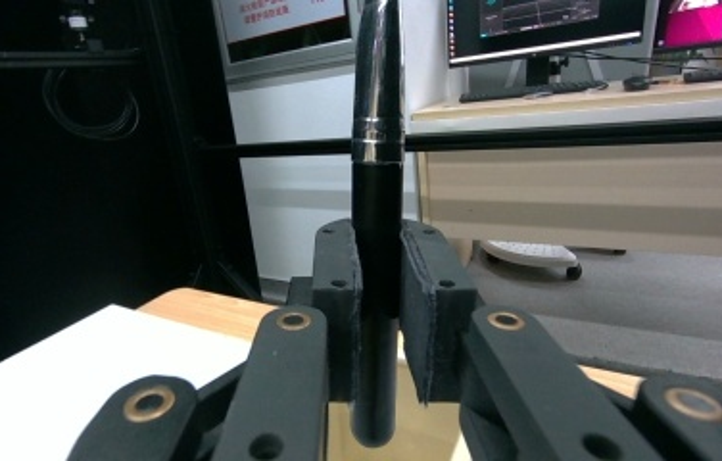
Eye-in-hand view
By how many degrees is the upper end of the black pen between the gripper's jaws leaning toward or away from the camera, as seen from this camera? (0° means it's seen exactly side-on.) 11° toward the camera
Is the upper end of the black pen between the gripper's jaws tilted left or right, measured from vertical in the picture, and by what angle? 0°
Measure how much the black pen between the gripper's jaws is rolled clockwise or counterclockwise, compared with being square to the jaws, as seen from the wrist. 1° counterclockwise
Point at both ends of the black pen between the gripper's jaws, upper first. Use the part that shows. (379, 0) and (378, 445)
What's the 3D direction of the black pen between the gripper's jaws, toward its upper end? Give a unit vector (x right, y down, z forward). [0.00, -0.99, -0.16]
